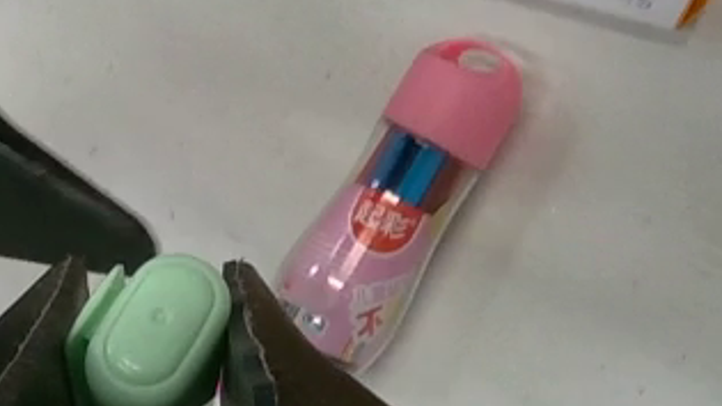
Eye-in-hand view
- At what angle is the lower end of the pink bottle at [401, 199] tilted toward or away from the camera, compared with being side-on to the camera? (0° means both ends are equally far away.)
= 0 degrees.
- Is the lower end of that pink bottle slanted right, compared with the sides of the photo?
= No.
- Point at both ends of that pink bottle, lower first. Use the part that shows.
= [311, 345] and [493, 47]
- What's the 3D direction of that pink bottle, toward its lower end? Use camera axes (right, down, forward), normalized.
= (-0.51, 0.86, 0.03)
